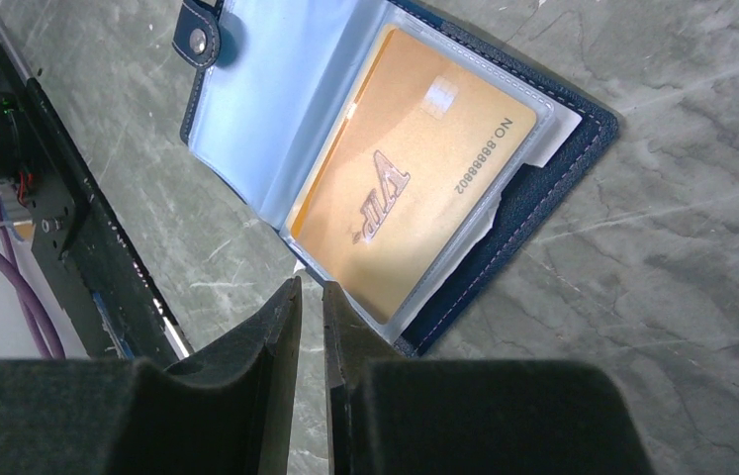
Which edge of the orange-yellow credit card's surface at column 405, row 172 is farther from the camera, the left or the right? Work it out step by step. Normal (right, down, forward): x=-0.52, y=0.18, z=-0.83
Result: left
